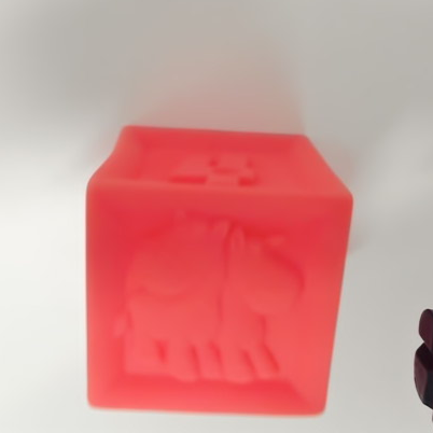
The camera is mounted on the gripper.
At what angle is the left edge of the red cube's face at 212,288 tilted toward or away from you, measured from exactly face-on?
toward me by 2°
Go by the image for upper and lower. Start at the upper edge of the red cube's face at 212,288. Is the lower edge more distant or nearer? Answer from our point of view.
more distant
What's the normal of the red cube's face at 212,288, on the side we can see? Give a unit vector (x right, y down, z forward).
(0.03, 0.35, -0.94)
